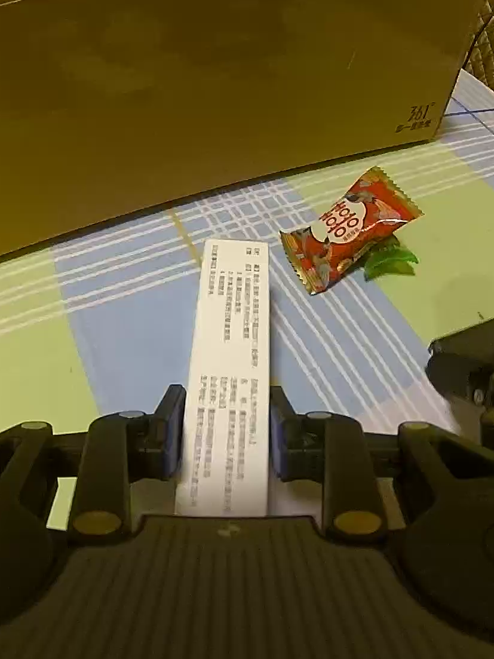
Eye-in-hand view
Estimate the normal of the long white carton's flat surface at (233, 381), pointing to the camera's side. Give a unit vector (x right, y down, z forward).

(0.08, -0.52, -0.85)

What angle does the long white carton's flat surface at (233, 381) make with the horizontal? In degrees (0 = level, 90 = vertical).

1 degree.

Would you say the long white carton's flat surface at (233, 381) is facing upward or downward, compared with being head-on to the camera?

Up.

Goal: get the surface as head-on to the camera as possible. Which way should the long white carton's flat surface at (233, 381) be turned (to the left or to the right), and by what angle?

Turn it left by 4 degrees.

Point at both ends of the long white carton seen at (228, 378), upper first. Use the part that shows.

(232, 239) and (225, 517)

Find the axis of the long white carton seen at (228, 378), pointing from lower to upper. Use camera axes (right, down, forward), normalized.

(0.00, -0.85, 0.52)

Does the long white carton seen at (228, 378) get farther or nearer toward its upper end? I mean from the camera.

Farther.

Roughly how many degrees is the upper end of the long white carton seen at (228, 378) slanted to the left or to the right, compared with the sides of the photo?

Right by 2 degrees.

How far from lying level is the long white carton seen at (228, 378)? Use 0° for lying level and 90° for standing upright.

0 degrees.

